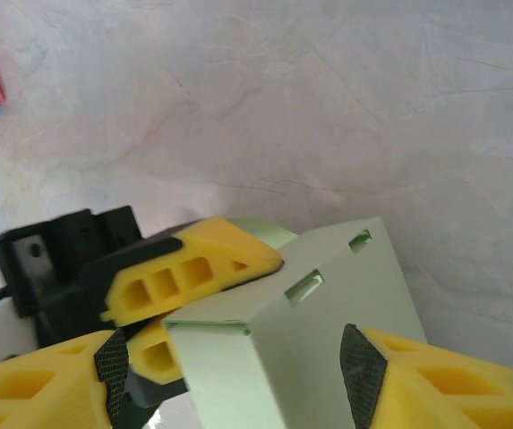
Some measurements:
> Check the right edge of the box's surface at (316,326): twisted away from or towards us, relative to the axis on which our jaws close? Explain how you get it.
Normal (right, down, forward): x=0.73, y=-0.23, z=-0.65
Line between the fingertips: x=1.00, y=-0.01, z=0.07
Result: Away
